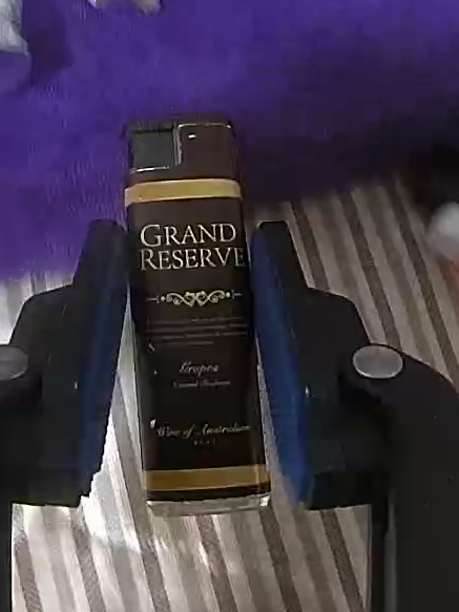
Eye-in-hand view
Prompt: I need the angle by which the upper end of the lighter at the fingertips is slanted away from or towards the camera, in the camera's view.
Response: 10 degrees away

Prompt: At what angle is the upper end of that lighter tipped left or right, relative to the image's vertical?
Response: 3 degrees left

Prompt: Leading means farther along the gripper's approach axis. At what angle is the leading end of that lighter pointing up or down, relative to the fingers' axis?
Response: 44 degrees up

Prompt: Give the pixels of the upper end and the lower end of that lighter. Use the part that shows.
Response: (184, 119) and (203, 509)

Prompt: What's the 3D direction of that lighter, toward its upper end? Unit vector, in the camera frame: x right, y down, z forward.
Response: x=-0.07, y=-0.98, z=0.17

